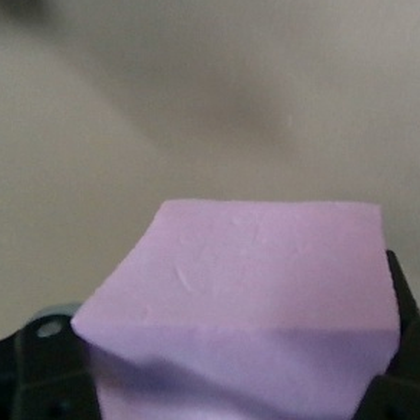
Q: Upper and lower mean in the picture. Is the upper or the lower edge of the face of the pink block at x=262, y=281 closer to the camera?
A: the lower edge
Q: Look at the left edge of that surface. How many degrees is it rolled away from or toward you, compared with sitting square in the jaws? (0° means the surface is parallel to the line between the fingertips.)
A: 1° toward me
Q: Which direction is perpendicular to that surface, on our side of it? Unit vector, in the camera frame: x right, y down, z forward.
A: x=-0.05, y=-0.91, z=-0.42
